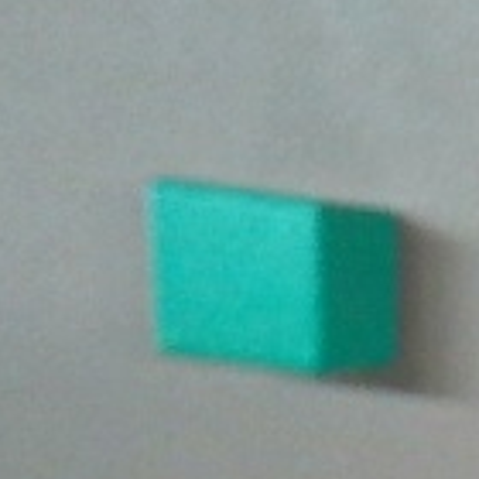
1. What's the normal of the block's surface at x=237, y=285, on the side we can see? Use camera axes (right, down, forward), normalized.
[-0.47, 0.00, -0.88]
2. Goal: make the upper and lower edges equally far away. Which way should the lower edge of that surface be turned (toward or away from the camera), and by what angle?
Turn it toward the camera by 2 degrees.
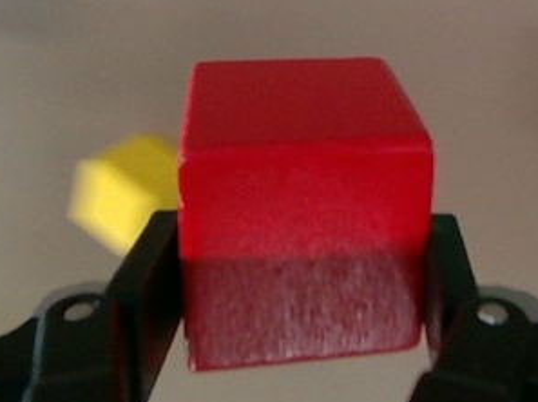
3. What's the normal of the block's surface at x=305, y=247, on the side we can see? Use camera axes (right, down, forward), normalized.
[-0.01, 0.47, -0.88]
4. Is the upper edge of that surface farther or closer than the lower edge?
Closer.
